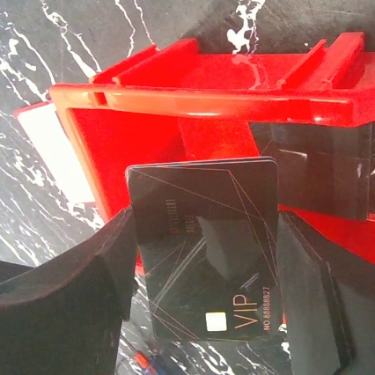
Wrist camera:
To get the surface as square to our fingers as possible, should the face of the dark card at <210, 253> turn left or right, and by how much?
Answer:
Turn it 2 degrees right
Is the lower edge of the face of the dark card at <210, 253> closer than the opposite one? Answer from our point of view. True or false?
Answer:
False
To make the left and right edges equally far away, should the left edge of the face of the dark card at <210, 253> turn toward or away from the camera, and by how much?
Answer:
Turn it 2 degrees toward the camera
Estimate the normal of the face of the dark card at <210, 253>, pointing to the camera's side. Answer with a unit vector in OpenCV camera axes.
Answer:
(-0.09, 0.41, -0.91)
